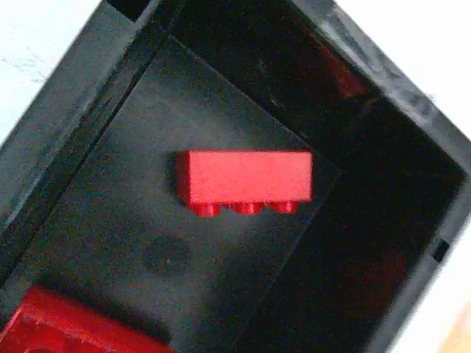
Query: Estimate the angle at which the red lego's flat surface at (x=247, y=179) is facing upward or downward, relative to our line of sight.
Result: Down by 2°.
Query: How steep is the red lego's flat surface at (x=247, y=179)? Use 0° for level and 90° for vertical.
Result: 1°.
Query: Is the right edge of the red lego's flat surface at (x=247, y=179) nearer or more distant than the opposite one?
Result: More distant.
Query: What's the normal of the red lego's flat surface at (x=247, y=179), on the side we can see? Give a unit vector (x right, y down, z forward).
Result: [0.27, 0.02, -0.96]
